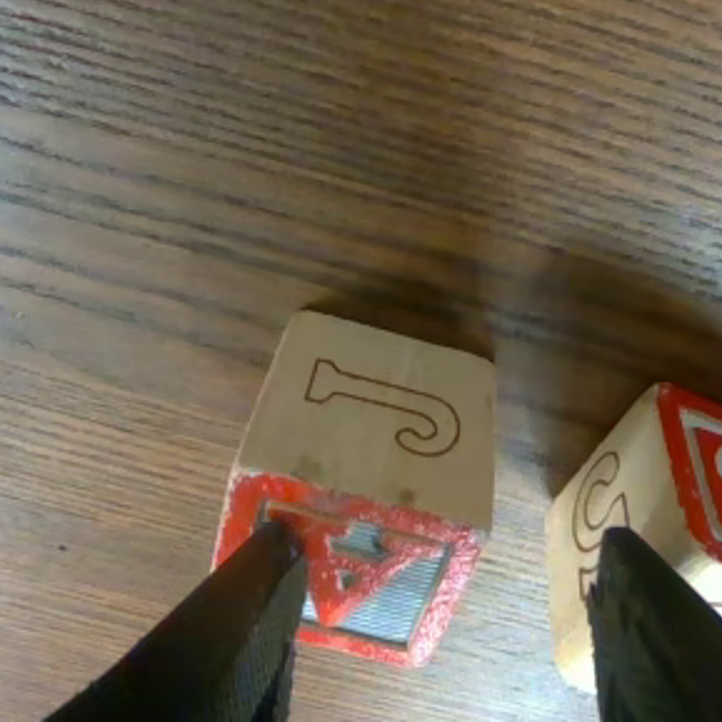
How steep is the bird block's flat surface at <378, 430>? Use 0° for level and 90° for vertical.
87 degrees
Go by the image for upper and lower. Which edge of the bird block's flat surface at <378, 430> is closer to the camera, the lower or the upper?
Lower
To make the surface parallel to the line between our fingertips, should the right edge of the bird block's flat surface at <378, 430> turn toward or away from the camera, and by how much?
Turn it toward the camera by 15 degrees
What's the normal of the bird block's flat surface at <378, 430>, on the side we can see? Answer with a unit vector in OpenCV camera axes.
(0.19, -0.70, -0.68)
